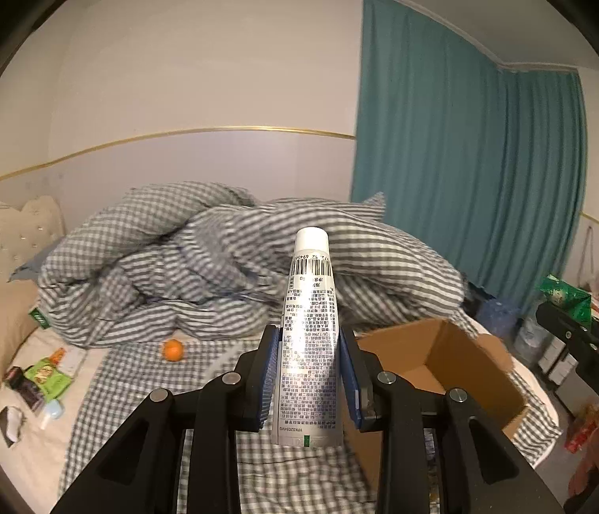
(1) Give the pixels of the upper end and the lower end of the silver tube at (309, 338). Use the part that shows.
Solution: (310, 227) and (308, 447)
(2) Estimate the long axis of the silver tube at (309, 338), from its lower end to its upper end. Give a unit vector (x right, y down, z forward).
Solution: [0.02, -0.86, 0.51]
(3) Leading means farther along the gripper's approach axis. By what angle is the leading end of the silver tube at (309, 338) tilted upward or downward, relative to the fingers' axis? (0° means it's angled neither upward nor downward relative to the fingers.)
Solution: Upward by 47 deg.
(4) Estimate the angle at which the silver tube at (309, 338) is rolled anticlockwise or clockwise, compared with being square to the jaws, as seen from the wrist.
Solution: Clockwise by 1 deg.
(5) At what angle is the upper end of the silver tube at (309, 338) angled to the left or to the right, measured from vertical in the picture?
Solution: 0 deg.
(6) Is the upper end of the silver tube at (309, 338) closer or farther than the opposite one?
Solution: Farther.
